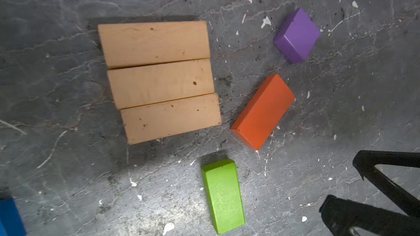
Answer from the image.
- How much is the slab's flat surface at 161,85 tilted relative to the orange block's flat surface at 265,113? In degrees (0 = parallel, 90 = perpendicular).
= 0 degrees
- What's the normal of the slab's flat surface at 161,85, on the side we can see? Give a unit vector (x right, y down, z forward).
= [0.32, 0.01, -0.95]
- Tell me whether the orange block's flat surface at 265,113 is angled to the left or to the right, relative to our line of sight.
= right
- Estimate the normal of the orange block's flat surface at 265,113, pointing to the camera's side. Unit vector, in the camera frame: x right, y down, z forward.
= [0.31, 0.00, -0.95]
